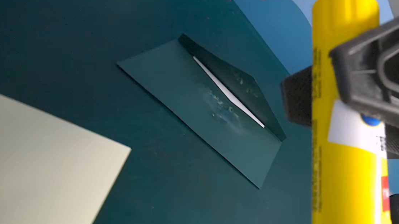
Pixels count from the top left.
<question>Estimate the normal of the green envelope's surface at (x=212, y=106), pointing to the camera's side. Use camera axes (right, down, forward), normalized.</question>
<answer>[0.50, -0.51, -0.70]</answer>
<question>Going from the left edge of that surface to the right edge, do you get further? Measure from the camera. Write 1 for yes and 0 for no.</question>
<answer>1</answer>
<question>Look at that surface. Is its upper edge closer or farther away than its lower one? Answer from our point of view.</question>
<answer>farther away</answer>
